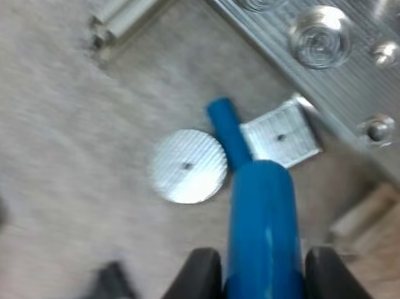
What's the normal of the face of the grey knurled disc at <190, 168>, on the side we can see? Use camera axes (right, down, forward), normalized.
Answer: (-0.19, -0.14, -0.97)
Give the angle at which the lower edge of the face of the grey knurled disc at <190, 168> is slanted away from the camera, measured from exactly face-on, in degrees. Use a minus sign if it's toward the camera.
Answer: -6
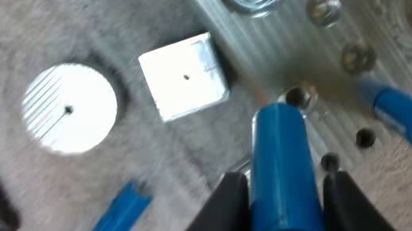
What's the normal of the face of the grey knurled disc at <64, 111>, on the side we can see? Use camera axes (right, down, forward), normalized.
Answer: (-0.03, 0.20, -0.98)
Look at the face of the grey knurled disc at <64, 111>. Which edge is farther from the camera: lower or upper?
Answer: the lower edge
